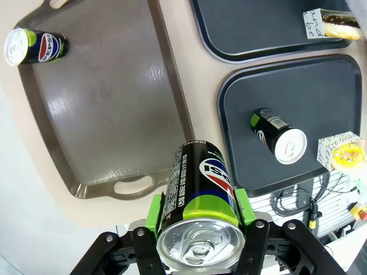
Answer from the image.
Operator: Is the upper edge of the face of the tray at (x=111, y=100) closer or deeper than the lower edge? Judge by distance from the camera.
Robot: closer
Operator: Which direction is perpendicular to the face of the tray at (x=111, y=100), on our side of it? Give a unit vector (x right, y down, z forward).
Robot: x=0.02, y=0.38, z=-0.92
